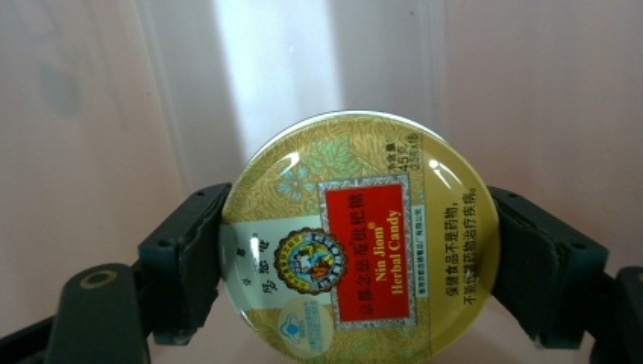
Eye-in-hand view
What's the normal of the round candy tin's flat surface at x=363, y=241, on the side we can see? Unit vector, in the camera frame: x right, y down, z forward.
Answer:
(-0.02, 0.22, -0.98)
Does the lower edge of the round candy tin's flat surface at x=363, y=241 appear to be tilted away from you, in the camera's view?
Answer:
yep
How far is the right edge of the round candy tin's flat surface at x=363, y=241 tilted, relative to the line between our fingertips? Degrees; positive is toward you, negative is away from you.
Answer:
1
